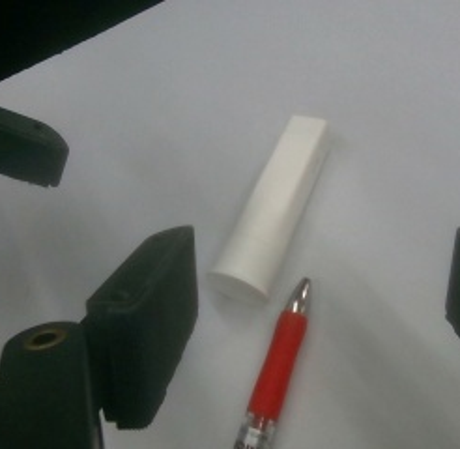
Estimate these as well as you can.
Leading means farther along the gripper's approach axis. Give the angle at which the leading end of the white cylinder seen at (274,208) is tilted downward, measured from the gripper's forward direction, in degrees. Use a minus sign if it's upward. -42
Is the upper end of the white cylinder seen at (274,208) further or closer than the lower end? Further.
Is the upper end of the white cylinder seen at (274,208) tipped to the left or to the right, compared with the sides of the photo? Right.
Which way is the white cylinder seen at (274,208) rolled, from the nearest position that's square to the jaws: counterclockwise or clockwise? CW.
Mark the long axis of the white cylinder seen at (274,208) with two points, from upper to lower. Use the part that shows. (315,116) and (234,298)
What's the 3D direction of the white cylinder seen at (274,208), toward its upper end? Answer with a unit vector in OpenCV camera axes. [0.40, -0.81, 0.42]
